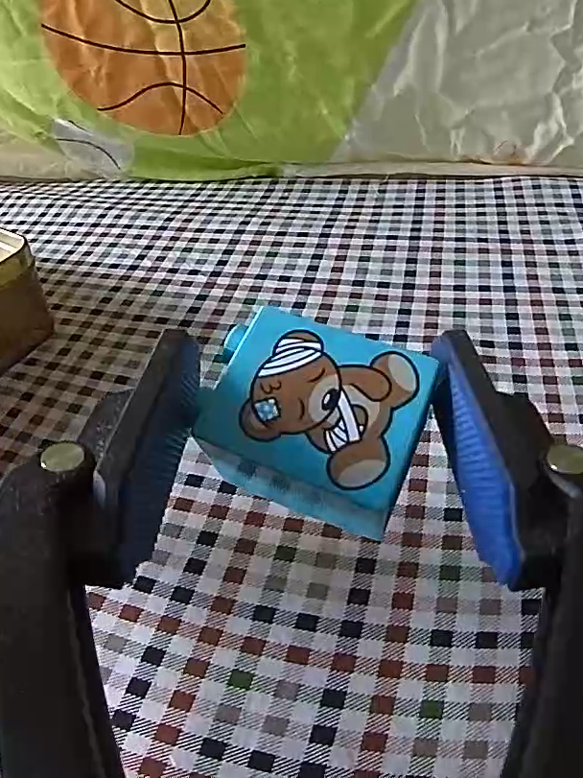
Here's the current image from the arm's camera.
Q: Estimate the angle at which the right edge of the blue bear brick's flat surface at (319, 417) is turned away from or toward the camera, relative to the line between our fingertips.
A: toward the camera by 5 degrees
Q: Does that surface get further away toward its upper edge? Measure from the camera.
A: yes
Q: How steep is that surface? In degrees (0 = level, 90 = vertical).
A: 21 degrees
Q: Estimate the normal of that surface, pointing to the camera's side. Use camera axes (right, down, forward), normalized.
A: [-0.11, -0.44, -0.89]
